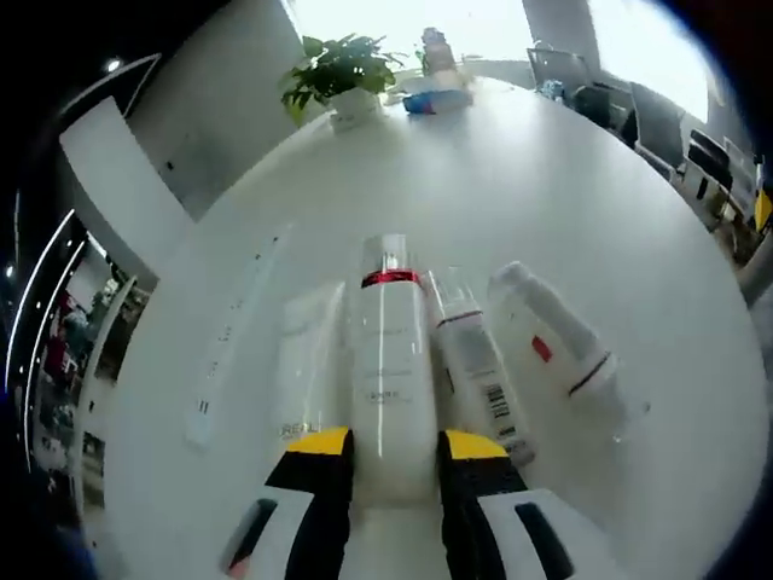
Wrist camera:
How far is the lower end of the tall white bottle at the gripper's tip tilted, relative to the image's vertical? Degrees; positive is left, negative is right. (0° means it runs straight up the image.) -1
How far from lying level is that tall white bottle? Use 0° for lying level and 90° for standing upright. 2 deg.
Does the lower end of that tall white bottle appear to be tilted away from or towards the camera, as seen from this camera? Towards.
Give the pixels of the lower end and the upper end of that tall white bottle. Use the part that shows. <393, 504> and <389, 234>
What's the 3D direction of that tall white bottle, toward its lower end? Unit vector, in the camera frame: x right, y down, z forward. x=0.00, y=0.79, z=-0.61
